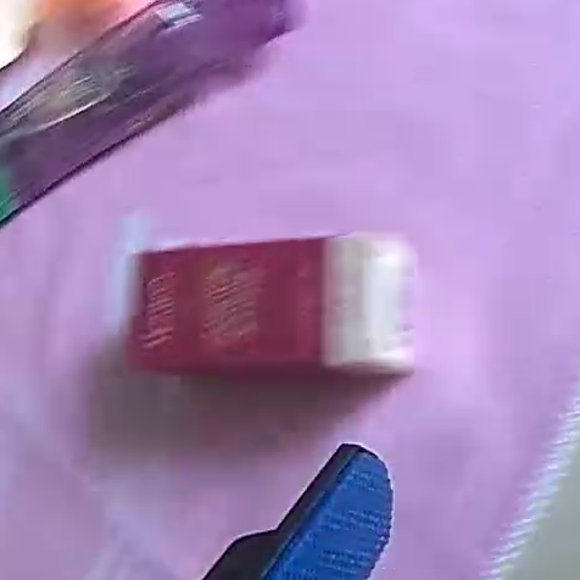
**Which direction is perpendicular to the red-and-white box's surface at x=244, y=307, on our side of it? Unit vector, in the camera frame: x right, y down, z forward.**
[-0.51, -0.20, -0.84]

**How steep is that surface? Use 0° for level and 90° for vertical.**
7 degrees

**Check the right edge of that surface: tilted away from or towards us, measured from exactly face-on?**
towards

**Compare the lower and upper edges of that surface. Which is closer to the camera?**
lower

